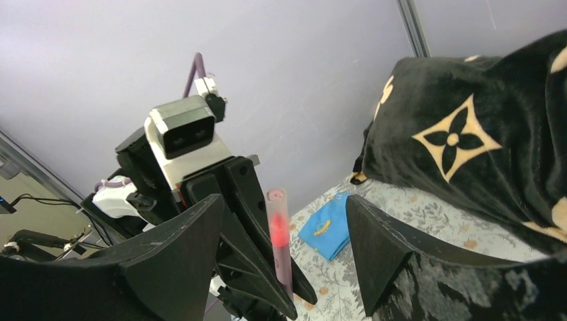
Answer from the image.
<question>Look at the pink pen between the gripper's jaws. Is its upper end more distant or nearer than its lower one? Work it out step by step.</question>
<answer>Ends: upper [274, 189]; lower [286, 300]
Axis, lower to upper (right, down, forward): (-0.07, -0.83, -0.55)
Result: nearer</answer>
